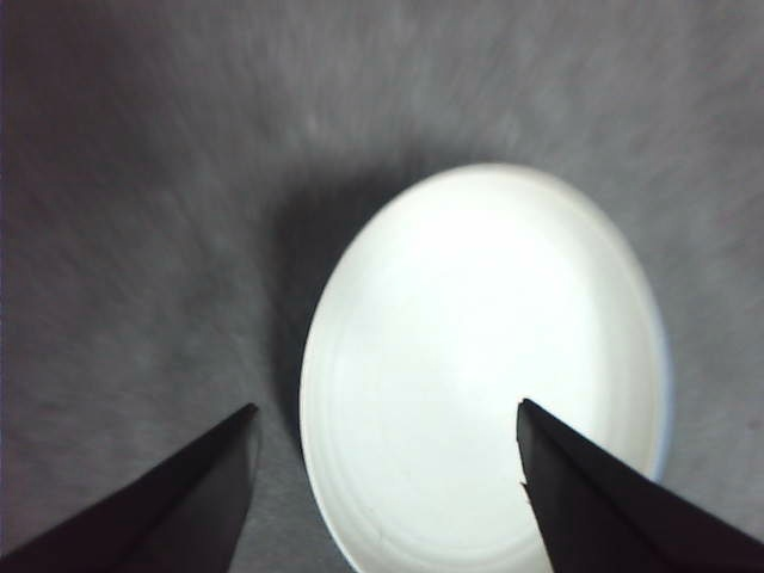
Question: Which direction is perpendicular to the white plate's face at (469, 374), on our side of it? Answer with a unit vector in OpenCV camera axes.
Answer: [0.37, -0.09, -0.92]

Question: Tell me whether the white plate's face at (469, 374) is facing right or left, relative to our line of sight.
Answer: Right

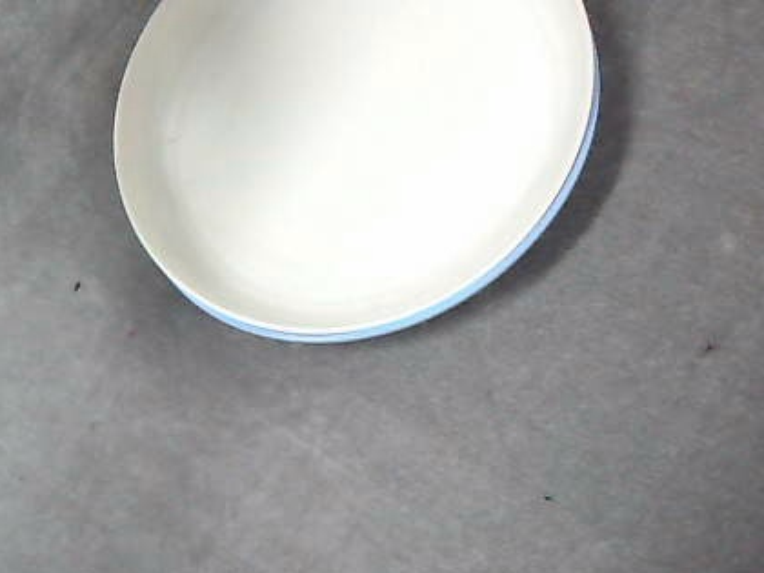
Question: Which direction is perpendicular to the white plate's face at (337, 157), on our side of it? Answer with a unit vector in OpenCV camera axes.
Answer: [-0.20, -0.40, -0.89]

